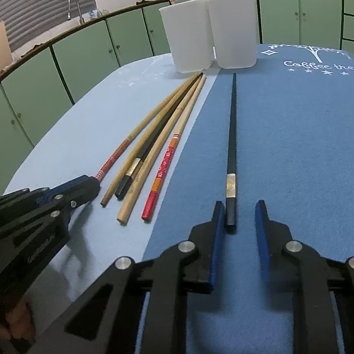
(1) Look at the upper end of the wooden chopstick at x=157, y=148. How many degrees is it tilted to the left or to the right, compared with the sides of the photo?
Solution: 29 degrees to the right.
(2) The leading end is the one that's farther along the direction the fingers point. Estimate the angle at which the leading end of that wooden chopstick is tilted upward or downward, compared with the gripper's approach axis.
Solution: 30 degrees upward.
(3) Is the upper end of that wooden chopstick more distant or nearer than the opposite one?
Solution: More distant.
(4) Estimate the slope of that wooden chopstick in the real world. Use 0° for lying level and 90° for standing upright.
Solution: 1 degree.
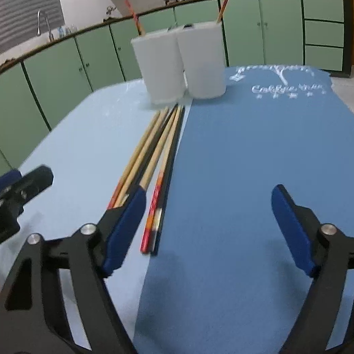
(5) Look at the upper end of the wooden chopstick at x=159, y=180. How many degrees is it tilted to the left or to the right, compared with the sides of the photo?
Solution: 14 degrees to the right.
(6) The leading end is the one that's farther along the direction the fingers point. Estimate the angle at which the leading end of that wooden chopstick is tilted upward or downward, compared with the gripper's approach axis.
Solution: 20 degrees upward.
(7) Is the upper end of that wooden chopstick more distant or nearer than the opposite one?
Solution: More distant.
